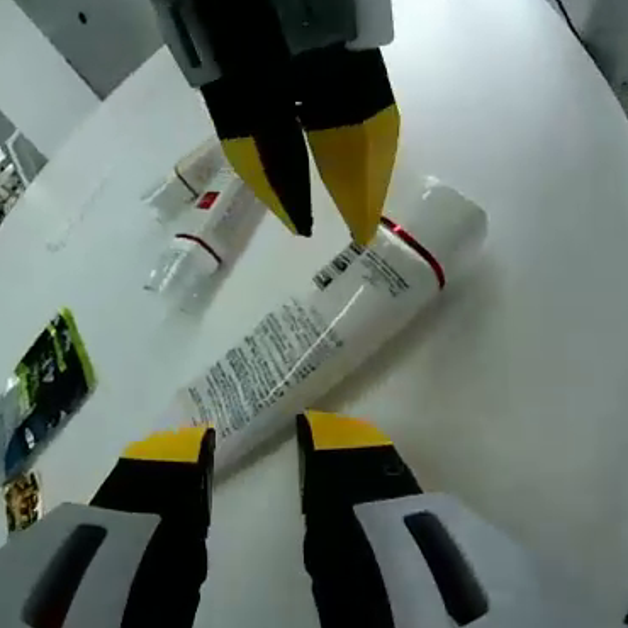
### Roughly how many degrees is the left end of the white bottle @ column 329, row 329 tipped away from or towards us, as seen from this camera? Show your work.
Ends: left column 173, row 445; right column 470, row 197
Axis, right to left (right, down, forward): [-0.76, 0.64, 0.08]
Result: 6° away from us.

